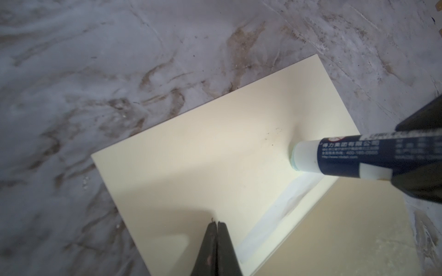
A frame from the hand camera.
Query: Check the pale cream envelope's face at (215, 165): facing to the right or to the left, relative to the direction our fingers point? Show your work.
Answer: Normal (right, down, forward): x=0.34, y=-0.24, z=-0.91
Fingers: x=-0.03, y=-0.41, z=0.91
Result: to the right
